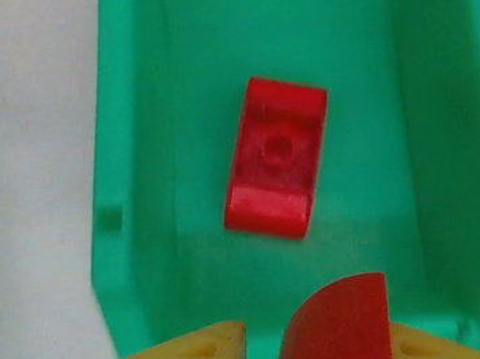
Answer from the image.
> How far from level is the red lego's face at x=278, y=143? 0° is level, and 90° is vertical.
6 degrees
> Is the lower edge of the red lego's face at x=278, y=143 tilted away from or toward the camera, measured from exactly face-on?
toward the camera
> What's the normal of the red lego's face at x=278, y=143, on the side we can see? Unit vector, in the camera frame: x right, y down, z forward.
[0.06, -0.24, -0.97]
